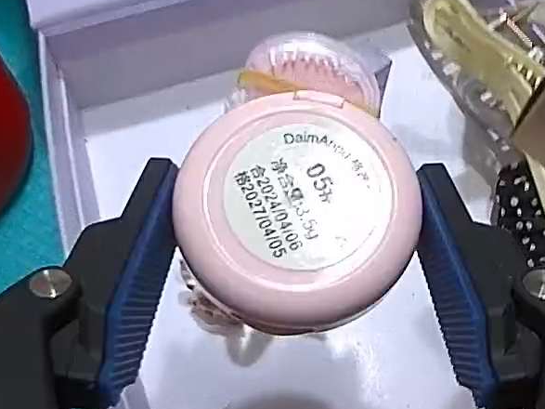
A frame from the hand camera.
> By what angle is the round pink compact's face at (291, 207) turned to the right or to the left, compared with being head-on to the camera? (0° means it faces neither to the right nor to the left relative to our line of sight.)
Right by 2°
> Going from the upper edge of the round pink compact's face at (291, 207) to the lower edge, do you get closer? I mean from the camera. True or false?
True
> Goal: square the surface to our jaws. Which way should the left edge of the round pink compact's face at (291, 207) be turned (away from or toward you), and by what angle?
Turn it away from me by 1°
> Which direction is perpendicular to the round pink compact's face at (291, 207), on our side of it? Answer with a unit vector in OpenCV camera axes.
x=0.01, y=-0.34, z=-0.94
